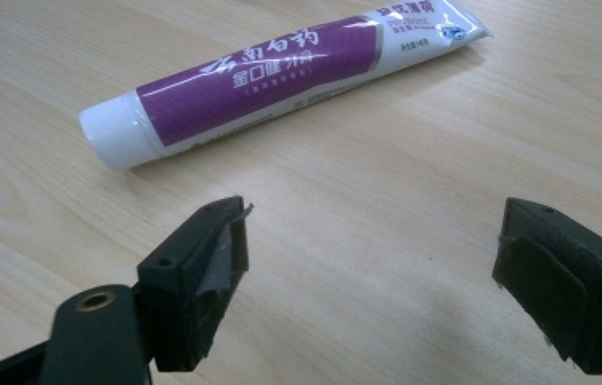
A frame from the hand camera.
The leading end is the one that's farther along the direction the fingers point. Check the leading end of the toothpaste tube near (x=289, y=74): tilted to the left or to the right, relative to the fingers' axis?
right
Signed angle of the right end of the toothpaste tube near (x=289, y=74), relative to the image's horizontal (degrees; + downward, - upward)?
-19
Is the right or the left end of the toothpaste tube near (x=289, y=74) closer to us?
the left end
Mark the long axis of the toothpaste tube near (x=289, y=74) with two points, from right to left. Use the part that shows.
(x=483, y=8) and (x=90, y=144)
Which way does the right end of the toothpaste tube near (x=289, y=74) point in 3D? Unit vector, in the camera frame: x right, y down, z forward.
x=0.90, y=-0.41, z=0.18
